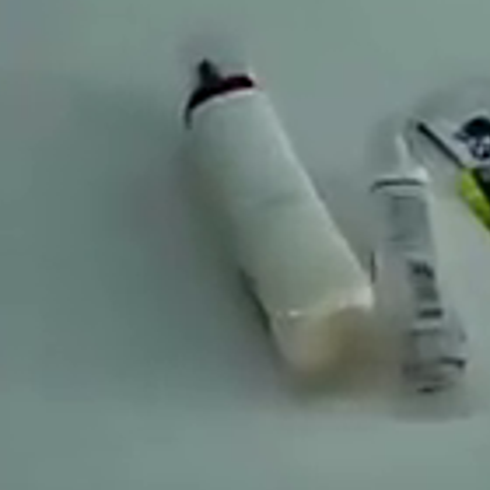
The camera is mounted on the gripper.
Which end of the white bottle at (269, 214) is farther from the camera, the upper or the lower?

the upper end

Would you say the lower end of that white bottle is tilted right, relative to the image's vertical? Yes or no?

yes

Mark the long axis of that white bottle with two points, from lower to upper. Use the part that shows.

(348, 363) and (204, 59)

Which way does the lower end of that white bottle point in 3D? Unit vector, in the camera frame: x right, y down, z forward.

[0.36, 0.72, -0.59]

